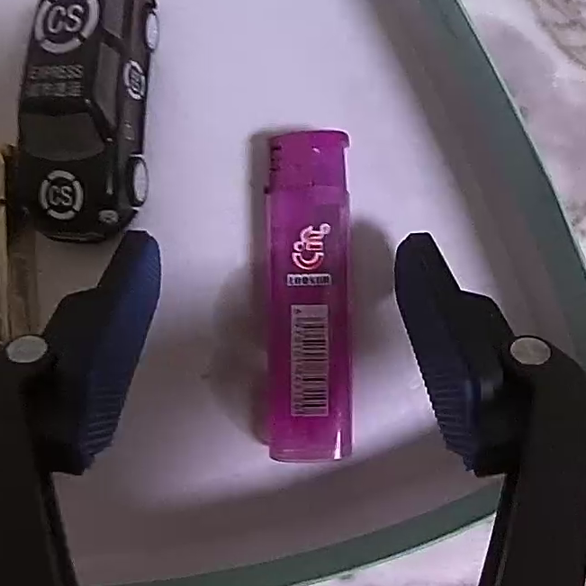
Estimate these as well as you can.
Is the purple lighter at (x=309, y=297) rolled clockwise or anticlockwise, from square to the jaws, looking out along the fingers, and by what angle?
1° anticlockwise

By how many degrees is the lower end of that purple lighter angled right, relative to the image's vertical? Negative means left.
1

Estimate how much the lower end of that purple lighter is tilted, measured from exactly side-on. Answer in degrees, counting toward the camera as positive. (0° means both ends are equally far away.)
0

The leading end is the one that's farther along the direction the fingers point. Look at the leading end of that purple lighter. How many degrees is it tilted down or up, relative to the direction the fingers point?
55° up

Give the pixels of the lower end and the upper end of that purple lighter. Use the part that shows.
(x=311, y=461) and (x=305, y=131)

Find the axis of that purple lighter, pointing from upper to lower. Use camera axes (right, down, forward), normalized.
(0.02, 1.00, 0.00)

